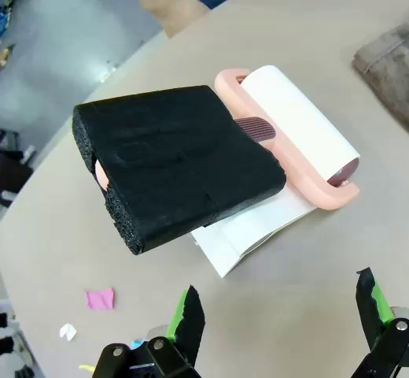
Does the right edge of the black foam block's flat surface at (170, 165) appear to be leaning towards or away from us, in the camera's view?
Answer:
away
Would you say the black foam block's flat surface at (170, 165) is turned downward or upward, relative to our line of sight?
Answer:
up
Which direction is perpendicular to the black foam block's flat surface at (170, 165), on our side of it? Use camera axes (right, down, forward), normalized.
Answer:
[0.33, -0.53, -0.78]
